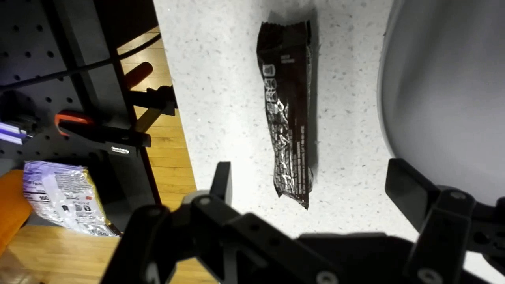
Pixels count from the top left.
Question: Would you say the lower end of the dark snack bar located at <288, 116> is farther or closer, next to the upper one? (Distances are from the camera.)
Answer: farther

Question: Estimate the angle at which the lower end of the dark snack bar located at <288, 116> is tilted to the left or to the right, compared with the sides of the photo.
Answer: 4° right

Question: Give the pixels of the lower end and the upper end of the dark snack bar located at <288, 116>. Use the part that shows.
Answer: <294, 208> and <282, 20>

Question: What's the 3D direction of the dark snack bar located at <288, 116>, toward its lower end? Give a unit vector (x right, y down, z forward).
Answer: (0.12, 0.87, 0.48)

